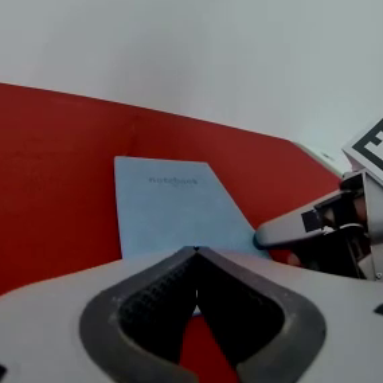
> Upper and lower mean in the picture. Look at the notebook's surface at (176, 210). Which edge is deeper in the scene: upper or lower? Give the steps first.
Normal (right, down, forward): (0.27, -0.74, -0.62)
Result: Upper.
